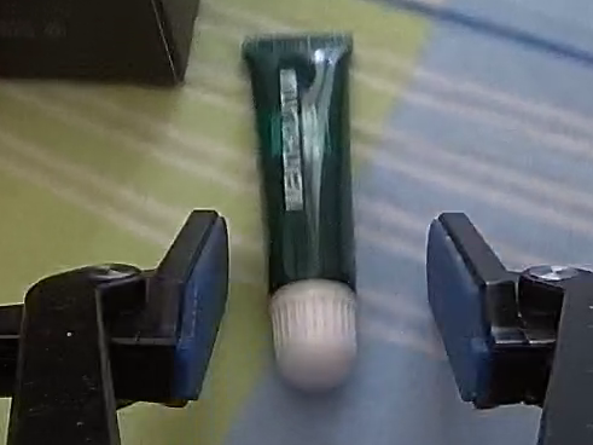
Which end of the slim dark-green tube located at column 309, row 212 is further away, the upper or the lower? upper
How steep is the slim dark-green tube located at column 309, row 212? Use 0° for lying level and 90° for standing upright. 1°
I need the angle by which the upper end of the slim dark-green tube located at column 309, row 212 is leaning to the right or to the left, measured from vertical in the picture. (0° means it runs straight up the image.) 1° left
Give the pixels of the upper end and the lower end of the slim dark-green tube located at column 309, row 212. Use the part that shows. column 305, row 33 and column 313, row 390
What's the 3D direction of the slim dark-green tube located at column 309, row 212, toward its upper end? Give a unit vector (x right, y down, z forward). x=-0.01, y=-0.89, z=0.46
